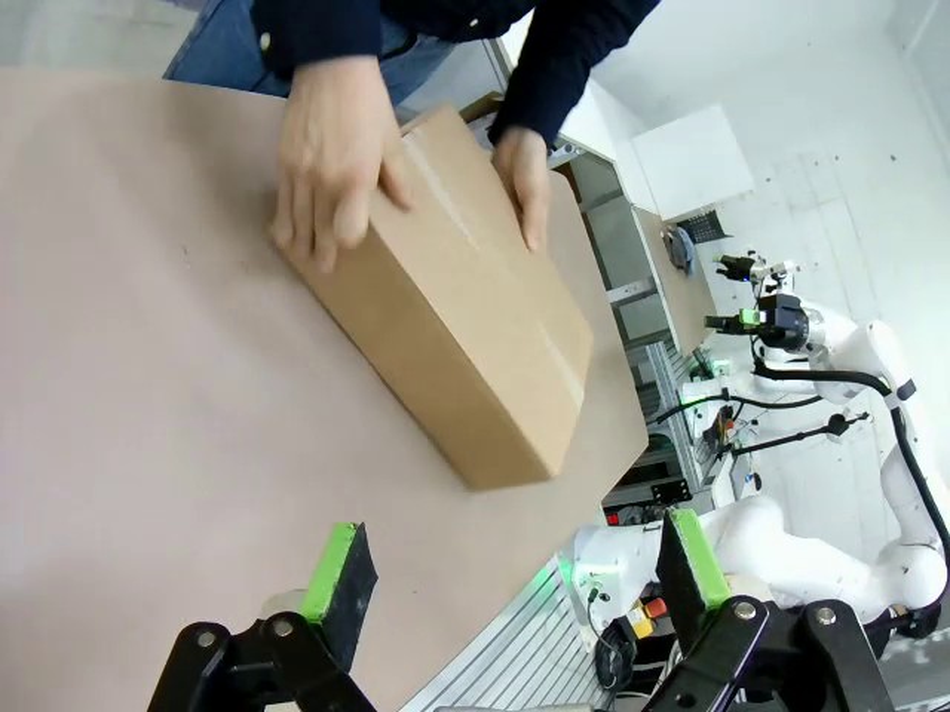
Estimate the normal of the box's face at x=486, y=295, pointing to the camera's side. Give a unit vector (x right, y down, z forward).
x=0.78, y=-0.29, z=-0.55
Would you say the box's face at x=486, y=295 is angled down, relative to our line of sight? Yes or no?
no
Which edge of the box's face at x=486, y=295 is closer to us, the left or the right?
left
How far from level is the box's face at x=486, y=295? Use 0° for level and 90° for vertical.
2 deg
